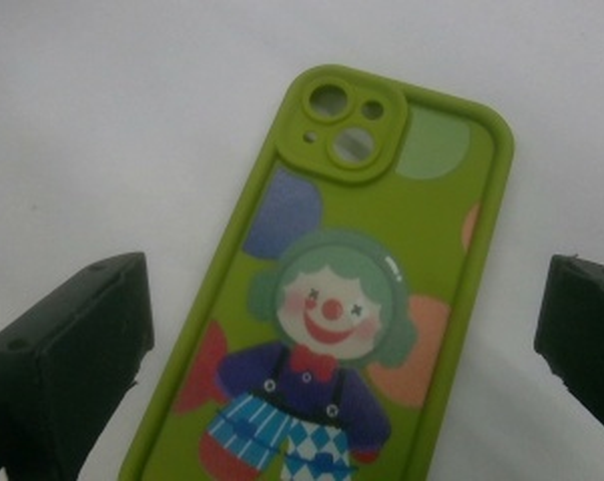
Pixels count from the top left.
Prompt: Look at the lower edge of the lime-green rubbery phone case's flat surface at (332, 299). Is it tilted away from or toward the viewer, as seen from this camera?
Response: toward the viewer

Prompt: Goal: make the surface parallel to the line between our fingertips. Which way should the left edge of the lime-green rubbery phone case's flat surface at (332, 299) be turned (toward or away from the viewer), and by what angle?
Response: turn it 5° toward the viewer

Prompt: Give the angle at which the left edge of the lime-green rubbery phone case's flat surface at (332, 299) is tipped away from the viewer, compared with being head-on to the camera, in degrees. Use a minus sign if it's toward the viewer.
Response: 0

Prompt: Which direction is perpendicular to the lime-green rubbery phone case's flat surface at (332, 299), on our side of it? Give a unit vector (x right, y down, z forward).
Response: (-0.07, -0.30, -0.95)

